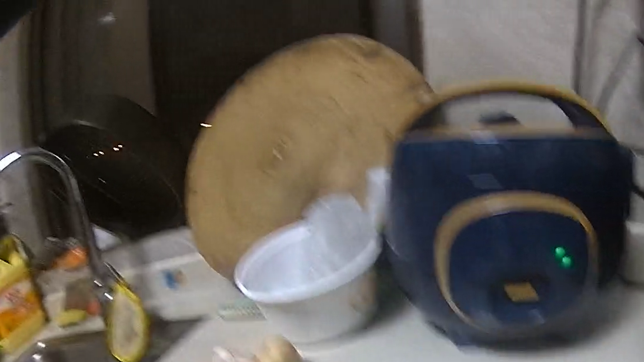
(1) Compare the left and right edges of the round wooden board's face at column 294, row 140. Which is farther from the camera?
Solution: The left edge.
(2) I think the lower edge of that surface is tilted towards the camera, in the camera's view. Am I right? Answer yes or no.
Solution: Yes.
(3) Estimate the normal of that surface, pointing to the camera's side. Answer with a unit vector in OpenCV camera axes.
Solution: [-0.56, -0.10, -0.82]
